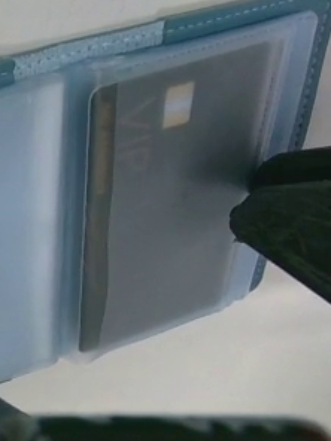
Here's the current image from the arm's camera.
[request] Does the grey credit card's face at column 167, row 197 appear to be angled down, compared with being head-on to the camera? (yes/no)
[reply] Yes
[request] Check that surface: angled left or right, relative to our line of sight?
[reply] Right
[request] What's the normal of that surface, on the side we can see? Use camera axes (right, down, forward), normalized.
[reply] (0.65, 0.44, -0.62)
